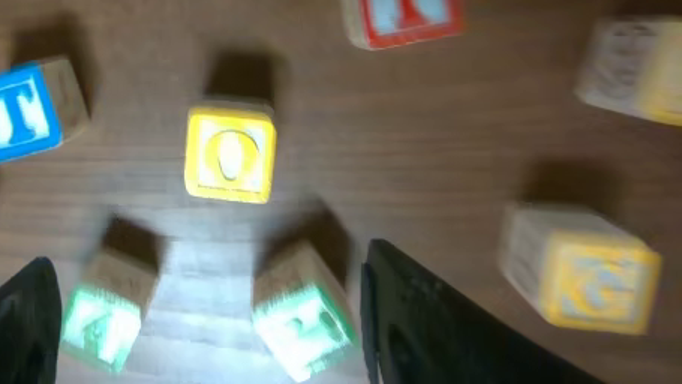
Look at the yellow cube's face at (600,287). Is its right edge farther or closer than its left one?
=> Farther.
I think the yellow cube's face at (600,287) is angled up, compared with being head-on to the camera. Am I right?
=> No.
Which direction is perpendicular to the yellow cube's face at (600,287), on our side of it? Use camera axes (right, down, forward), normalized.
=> x=0.11, y=0.31, z=-0.95
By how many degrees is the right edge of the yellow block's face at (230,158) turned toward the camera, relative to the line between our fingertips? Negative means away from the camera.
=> 8
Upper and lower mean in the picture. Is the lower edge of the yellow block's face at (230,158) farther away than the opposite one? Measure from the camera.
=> Yes.
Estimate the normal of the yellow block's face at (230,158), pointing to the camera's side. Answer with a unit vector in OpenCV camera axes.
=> x=0.12, y=0.34, z=-0.93
